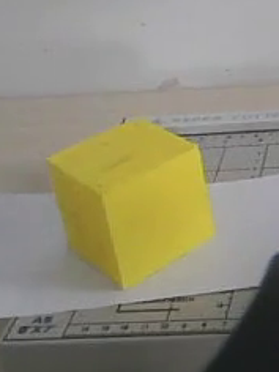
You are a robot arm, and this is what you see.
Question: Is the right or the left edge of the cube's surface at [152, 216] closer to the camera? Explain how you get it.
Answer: Normal (right, down, forward): (0.53, 0.36, -0.77)
Result: left

